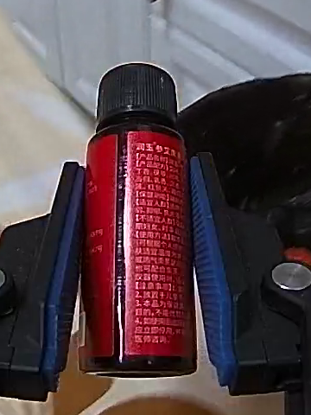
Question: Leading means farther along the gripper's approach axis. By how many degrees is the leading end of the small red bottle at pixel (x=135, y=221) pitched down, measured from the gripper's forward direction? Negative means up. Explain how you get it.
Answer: Ends: upper (x=133, y=63); lower (x=138, y=376)
Axis, lower to upper (right, down, forward): [-0.03, -0.93, 0.36]
Fingers: [-0.04, -0.54, 0.84]
Result: -36

